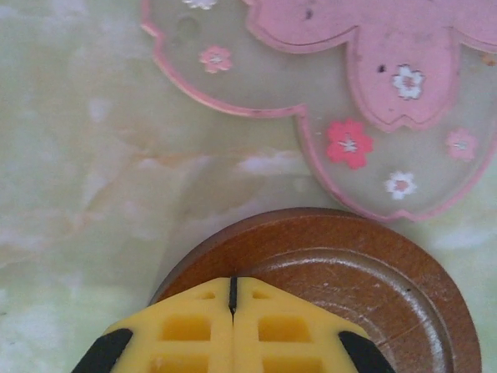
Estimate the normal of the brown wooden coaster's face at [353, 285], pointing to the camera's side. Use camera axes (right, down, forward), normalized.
[0.13, 0.22, -0.97]

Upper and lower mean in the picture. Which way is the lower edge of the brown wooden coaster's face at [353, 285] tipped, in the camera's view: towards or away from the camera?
away from the camera

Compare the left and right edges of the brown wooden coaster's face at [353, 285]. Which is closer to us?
the left edge

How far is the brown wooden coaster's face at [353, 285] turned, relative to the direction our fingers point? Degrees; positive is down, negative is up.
-19

